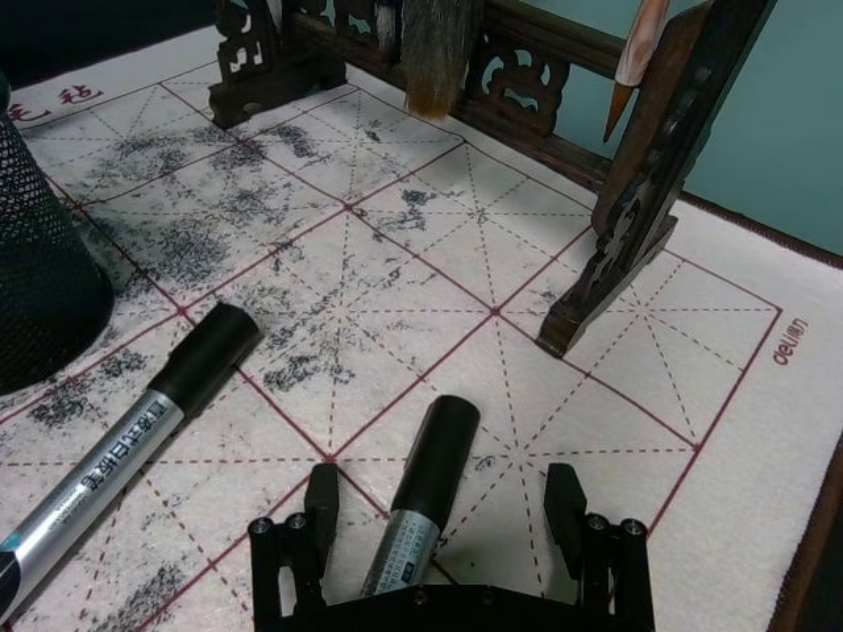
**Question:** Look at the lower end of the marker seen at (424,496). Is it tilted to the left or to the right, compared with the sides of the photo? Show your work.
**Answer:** Ends: lower (387,606); upper (457,397)
Result: To the left.

